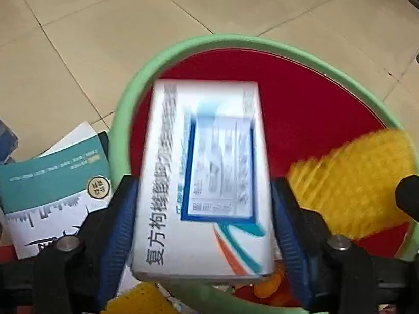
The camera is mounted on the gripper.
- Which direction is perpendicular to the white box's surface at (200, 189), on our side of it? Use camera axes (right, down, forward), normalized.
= [0.02, -0.42, -0.91]
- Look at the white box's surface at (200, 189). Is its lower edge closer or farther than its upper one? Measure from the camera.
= closer
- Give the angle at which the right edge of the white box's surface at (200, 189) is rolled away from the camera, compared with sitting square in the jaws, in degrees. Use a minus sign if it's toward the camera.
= 0
